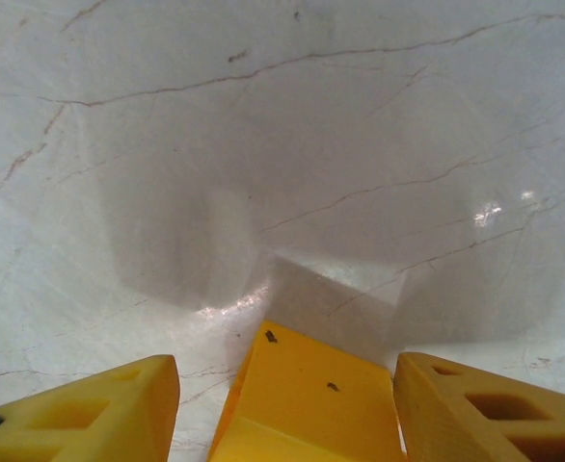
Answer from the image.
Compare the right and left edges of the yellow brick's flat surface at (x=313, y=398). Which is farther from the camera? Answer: right
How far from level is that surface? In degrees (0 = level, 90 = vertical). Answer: 87°
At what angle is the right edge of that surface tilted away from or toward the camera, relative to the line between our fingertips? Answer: 21° away
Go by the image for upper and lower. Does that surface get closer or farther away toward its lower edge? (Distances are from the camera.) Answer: closer
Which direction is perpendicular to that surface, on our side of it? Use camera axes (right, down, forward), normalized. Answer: (0.35, -0.86, -0.38)
